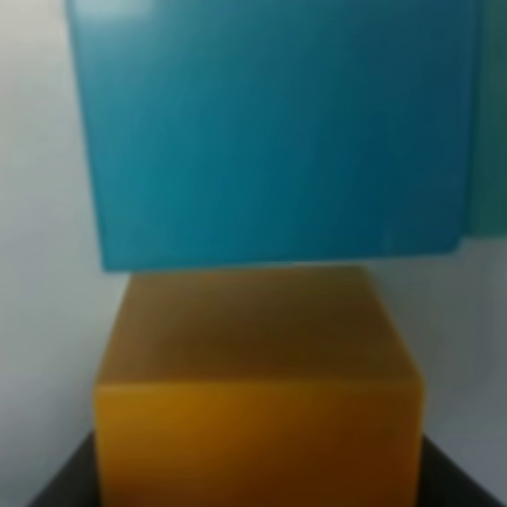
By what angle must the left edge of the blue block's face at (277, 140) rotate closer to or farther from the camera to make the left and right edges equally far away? Turn it 6 deg farther from the camera.
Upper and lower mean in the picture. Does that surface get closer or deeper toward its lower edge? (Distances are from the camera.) Deeper.
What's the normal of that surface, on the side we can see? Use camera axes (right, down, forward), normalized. x=0.06, y=0.32, z=-0.94
